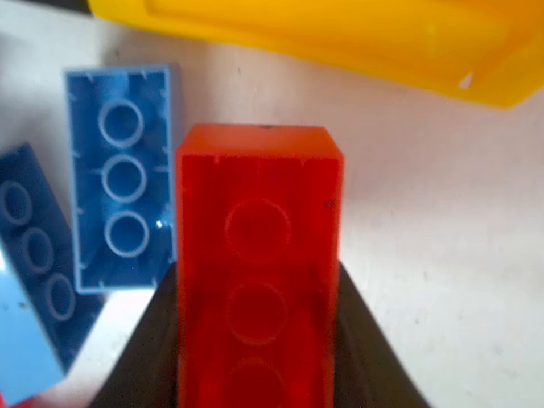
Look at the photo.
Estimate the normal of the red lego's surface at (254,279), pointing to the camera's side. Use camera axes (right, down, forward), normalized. (0.04, 0.33, -0.94)
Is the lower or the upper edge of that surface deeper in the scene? The lower edge.
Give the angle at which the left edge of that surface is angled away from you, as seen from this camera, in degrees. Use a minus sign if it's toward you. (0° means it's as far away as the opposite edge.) 0
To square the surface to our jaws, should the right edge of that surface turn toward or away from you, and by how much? Turn it away from me by 2 deg.
